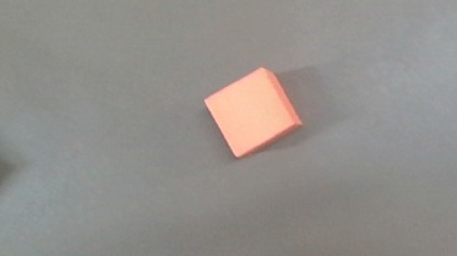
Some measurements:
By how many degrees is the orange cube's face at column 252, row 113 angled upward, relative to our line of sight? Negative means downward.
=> 0
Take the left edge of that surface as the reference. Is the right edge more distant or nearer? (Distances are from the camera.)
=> Nearer.
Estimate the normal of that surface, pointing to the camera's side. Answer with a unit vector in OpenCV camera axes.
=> [-0.28, 0.02, -0.96]
